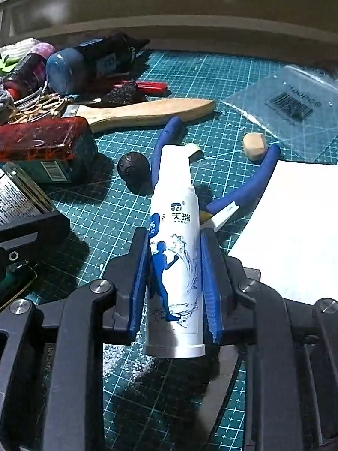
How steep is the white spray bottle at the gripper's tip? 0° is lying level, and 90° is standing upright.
2°

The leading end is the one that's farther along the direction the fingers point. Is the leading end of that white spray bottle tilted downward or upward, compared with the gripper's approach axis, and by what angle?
up by 38°

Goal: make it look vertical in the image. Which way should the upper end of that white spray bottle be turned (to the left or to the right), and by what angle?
0°

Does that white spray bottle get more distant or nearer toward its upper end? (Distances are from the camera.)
more distant

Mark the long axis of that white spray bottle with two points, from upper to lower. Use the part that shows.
175,145 and 175,357

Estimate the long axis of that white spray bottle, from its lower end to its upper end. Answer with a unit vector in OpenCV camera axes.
(0.01, -0.90, 0.43)

